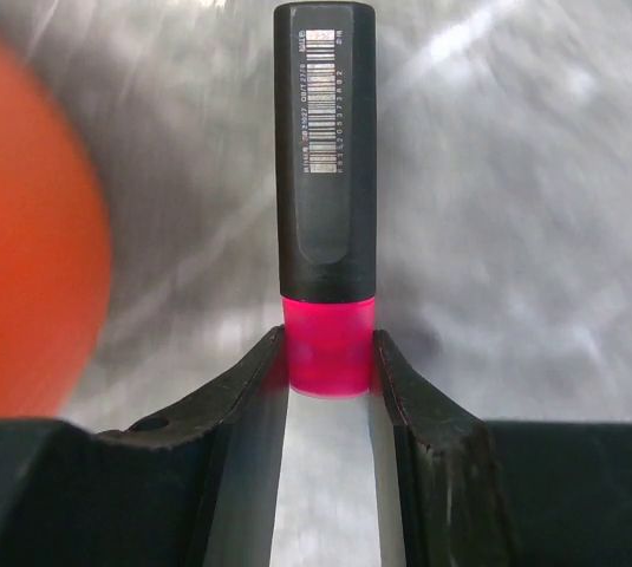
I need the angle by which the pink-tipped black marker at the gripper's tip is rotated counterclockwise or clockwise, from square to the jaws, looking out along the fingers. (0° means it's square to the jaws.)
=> Counterclockwise by 1 degree.
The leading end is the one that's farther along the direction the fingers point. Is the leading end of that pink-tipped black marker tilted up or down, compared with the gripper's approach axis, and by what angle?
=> Up by 59 degrees.
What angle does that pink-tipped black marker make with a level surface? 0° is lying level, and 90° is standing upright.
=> 7 degrees.
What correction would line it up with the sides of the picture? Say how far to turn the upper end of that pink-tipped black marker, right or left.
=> Turn it right by 1 degree.
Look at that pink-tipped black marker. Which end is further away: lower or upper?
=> Lower.
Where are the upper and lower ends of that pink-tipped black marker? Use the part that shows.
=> [321, 1] and [331, 397]
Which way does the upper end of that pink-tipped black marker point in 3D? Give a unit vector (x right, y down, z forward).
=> x=-0.03, y=-0.94, z=-0.33
